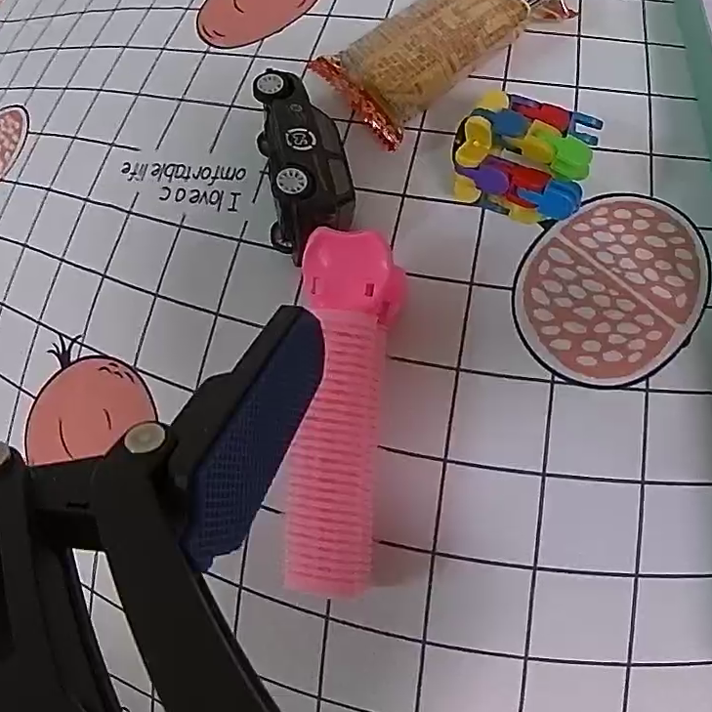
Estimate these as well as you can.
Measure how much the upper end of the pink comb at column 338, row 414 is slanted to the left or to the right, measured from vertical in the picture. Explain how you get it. Ends: upper column 364, row 230; lower column 325, row 595
Result: 6 degrees right
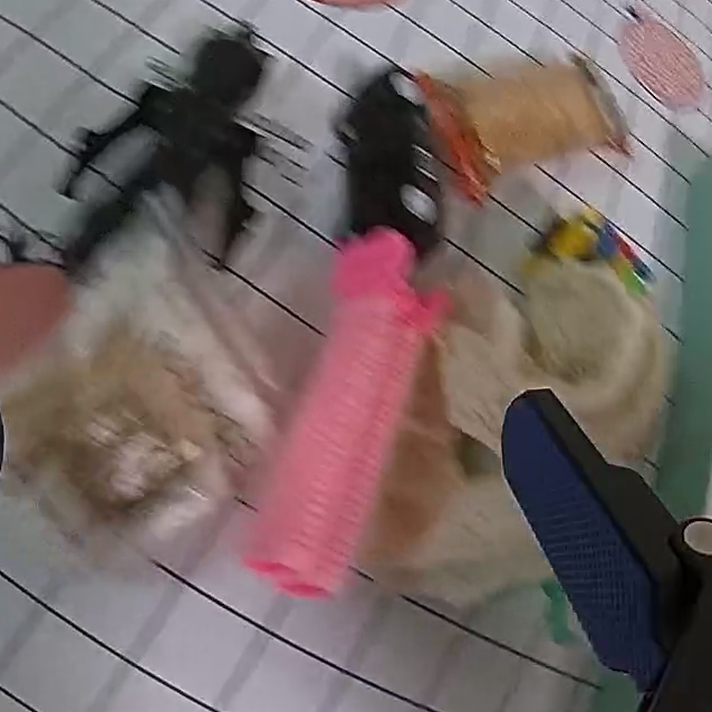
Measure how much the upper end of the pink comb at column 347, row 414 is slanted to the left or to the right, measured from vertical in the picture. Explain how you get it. Ends: upper column 396, row 230; lower column 292, row 594
Result: 16 degrees right
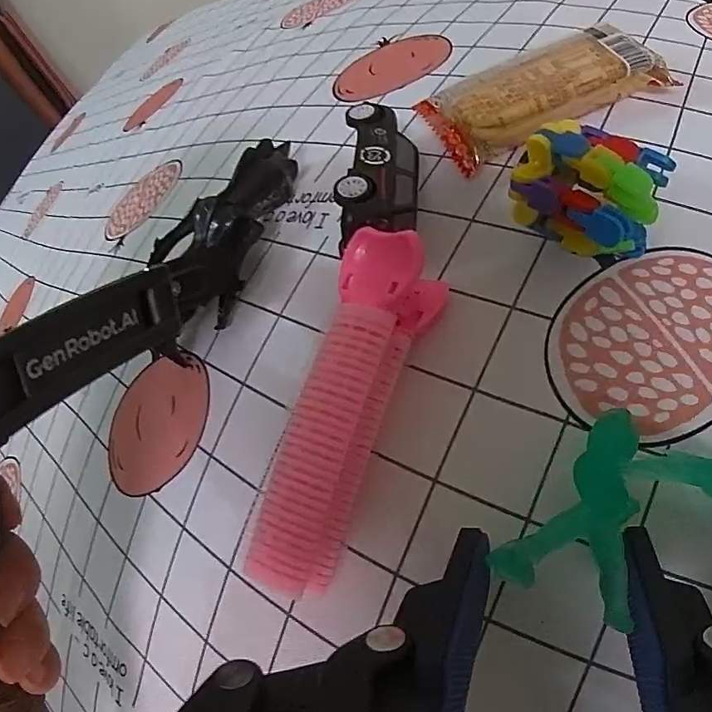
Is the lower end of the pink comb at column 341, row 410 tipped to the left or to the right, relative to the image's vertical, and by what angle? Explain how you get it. Ends: lower column 286, row 593; upper column 413, row 232
Result: 19 degrees left
